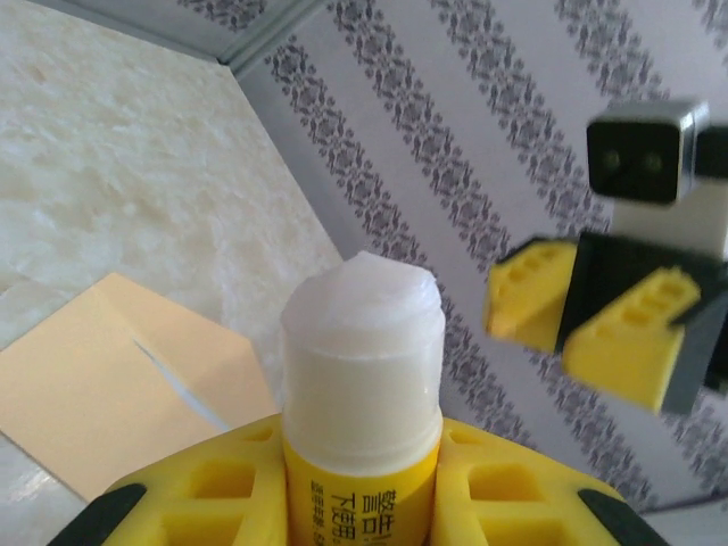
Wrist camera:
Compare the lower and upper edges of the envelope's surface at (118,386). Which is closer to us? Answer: lower
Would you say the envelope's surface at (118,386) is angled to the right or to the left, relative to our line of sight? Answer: right
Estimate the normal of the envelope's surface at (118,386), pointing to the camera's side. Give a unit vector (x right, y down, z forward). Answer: x=0.81, y=-0.47, z=-0.35
